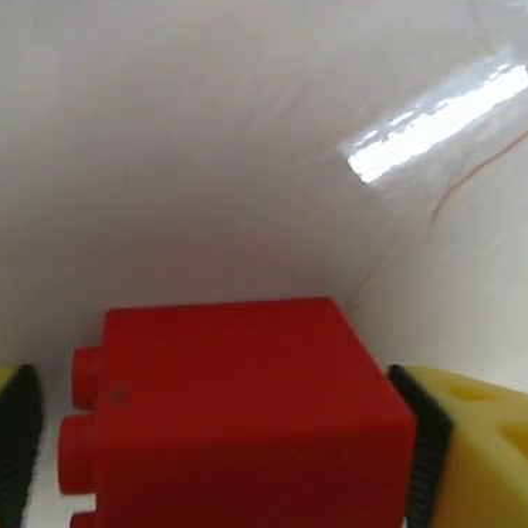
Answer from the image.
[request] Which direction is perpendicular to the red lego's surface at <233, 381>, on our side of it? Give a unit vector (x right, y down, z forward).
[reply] (0.05, -0.90, -0.43)
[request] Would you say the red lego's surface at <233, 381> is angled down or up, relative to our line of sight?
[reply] Up
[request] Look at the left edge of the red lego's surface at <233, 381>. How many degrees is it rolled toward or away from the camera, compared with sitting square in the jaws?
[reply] 2 deg toward the camera
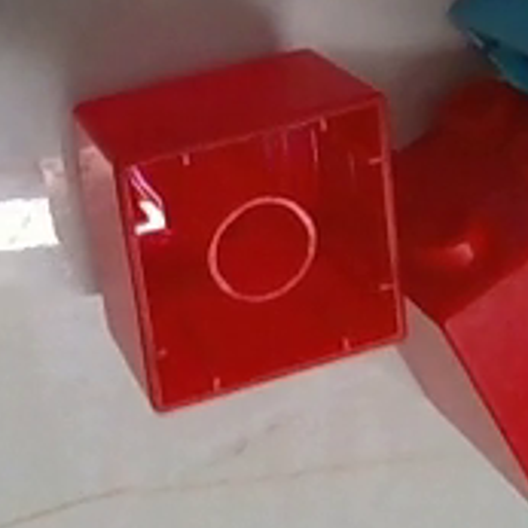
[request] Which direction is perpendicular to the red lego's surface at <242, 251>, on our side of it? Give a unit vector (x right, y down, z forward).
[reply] (0.41, 0.39, -0.82)
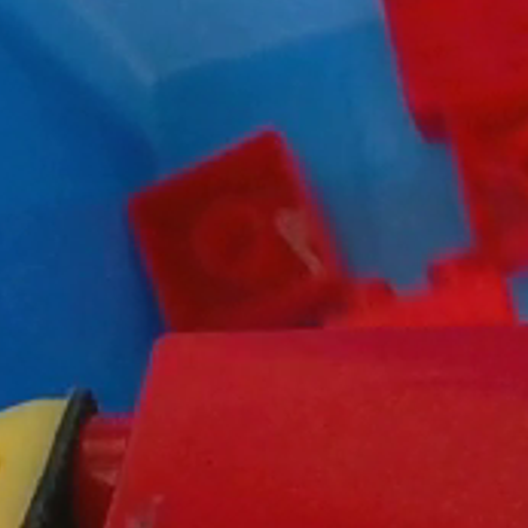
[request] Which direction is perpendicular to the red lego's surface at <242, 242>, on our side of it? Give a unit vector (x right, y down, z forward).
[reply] (-0.27, -0.16, -0.95)
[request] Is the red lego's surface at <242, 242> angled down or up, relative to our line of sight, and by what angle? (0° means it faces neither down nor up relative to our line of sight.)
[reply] 11 deg up
